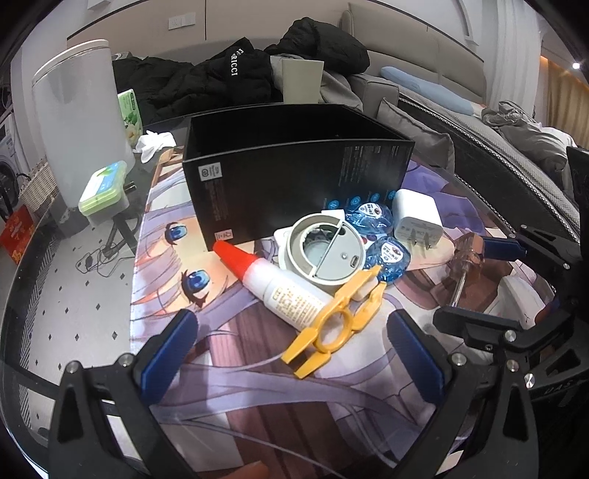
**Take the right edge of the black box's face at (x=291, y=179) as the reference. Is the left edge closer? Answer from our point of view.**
yes

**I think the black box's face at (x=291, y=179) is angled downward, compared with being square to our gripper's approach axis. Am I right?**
yes

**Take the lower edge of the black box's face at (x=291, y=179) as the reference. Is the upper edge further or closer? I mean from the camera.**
closer

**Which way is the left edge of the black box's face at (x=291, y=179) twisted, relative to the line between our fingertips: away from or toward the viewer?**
toward

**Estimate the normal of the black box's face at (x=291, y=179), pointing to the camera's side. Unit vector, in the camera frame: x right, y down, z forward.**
(0.35, 0.68, -0.65)

